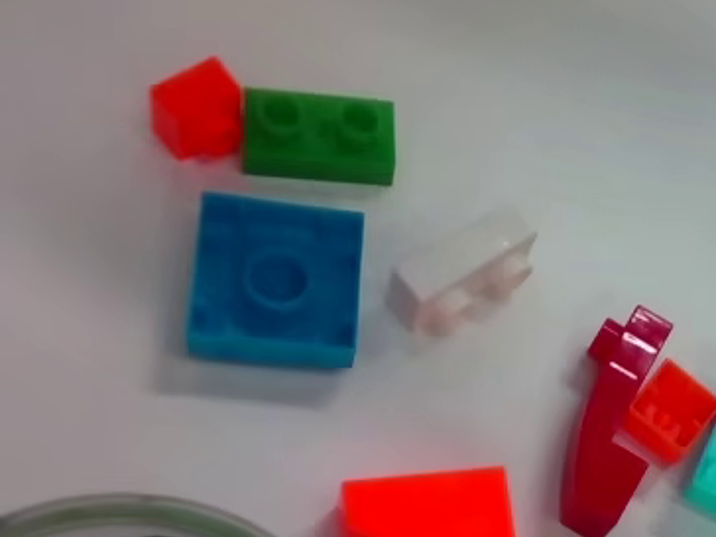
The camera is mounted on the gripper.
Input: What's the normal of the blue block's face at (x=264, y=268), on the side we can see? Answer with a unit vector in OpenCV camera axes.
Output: [0.06, -0.43, -0.90]
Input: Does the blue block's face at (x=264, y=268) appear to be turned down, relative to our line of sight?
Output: No.
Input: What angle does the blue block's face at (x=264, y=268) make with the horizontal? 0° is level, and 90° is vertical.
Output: 2 deg.
